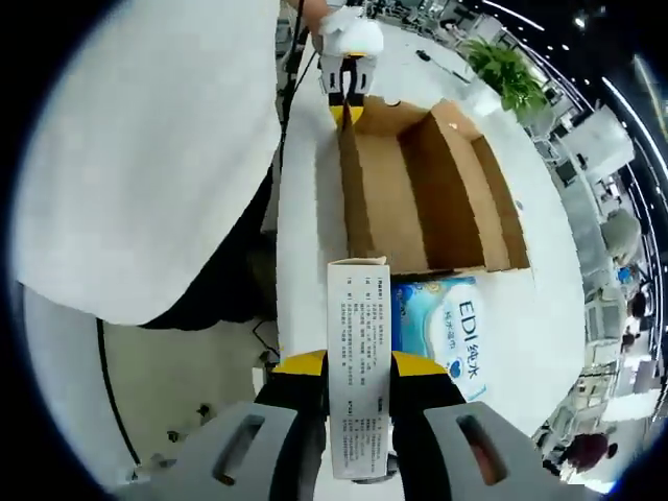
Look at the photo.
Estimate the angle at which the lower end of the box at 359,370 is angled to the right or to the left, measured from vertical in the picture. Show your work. Ends: lower 359,478; upper 358,259
Result: 0°
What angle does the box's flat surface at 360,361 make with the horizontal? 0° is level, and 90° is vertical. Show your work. Normal (right, down, forward): x=-0.04, y=-0.26, z=-0.96
Up: x=0.21, y=-0.30, z=-0.93
Result: 15°
